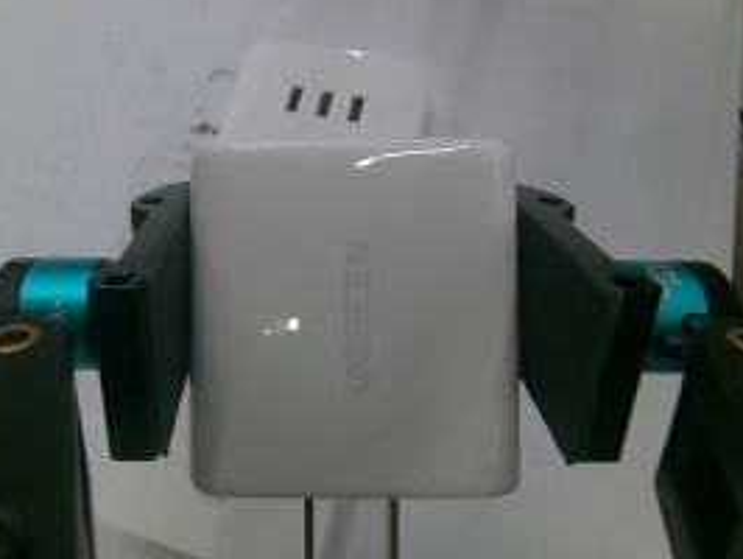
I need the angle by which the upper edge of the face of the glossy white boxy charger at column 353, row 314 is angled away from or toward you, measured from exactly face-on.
4 degrees toward
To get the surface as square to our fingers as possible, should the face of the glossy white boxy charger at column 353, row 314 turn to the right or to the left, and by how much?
turn it 2 degrees right
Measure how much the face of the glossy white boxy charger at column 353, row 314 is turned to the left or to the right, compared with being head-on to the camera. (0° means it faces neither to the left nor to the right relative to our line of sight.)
4 degrees right
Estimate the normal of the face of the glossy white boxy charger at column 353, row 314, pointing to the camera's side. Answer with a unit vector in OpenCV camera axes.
x=0.10, y=0.01, z=-1.00
